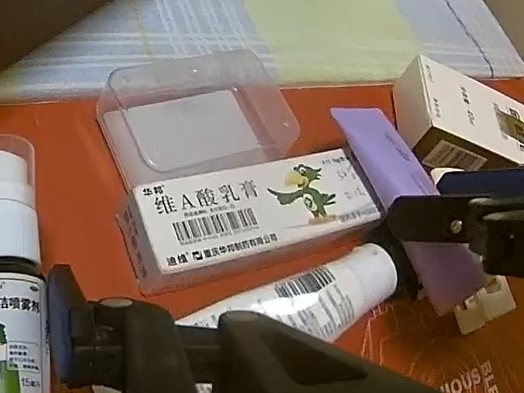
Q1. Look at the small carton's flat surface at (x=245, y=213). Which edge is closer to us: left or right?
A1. Left

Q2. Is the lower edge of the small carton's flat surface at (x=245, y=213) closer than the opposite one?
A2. Yep

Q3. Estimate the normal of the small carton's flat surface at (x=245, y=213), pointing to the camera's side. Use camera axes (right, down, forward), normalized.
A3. x=0.43, y=-0.48, z=-0.77

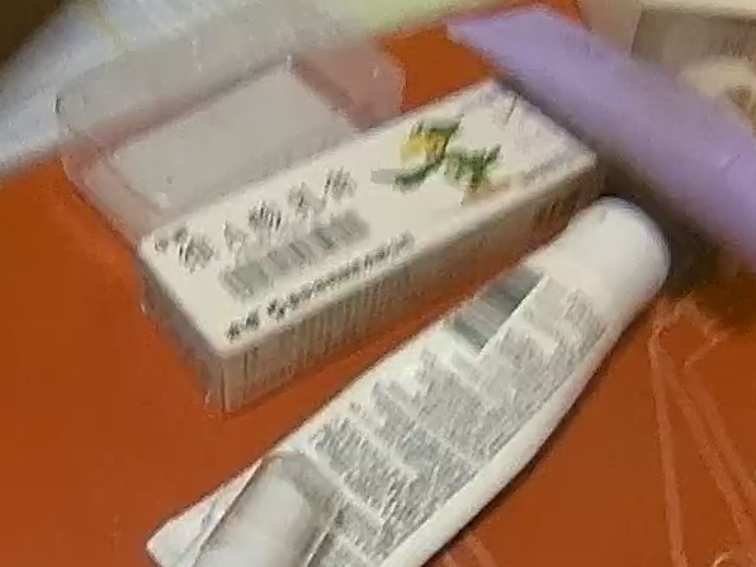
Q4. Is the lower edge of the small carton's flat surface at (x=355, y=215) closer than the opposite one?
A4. Yep

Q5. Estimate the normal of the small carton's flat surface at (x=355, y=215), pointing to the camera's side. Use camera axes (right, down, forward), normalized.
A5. x=0.12, y=-0.61, z=-0.79

